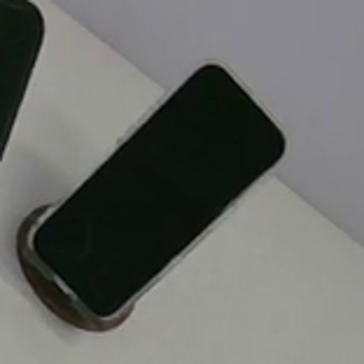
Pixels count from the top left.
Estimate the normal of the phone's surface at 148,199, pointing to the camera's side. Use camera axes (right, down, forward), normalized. (0.13, -0.05, -0.99)
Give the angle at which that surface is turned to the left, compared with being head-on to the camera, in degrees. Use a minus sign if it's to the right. -6
